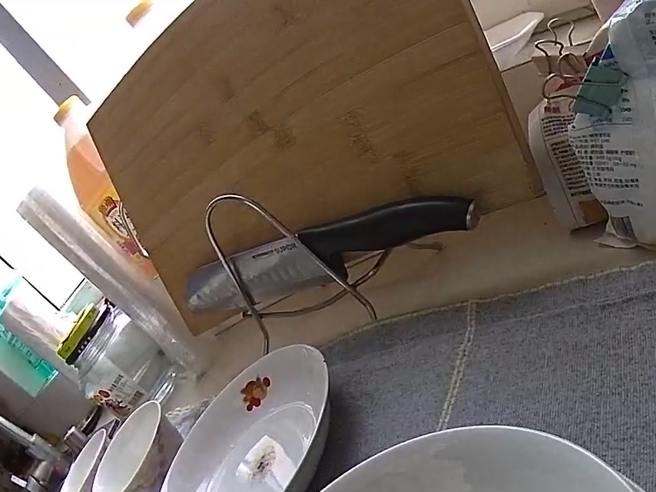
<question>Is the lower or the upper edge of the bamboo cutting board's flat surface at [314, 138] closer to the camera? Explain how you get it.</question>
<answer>Normal (right, down, forward): x=-0.58, y=0.29, z=-0.76
Result: upper</answer>
